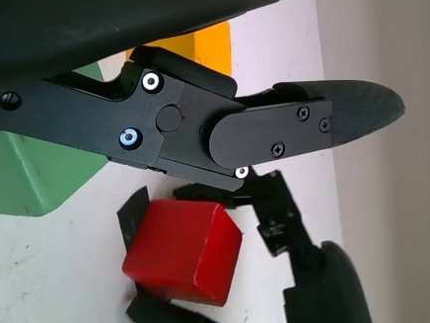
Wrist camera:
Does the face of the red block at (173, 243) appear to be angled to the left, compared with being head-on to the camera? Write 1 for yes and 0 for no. 1
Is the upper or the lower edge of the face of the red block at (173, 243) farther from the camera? the upper edge
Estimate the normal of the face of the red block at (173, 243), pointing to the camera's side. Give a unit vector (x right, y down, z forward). [-0.37, -0.53, -0.76]
